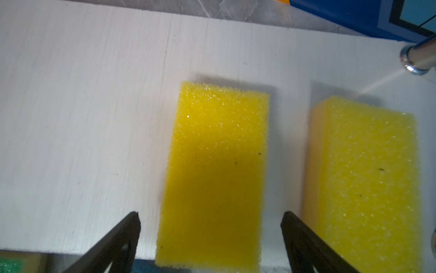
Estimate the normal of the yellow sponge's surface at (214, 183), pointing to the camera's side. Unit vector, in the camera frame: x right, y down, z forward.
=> [0.08, -0.15, -0.98]
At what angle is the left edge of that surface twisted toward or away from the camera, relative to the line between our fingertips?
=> Toward by 2°
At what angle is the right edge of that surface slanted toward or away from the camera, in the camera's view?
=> Away by 3°
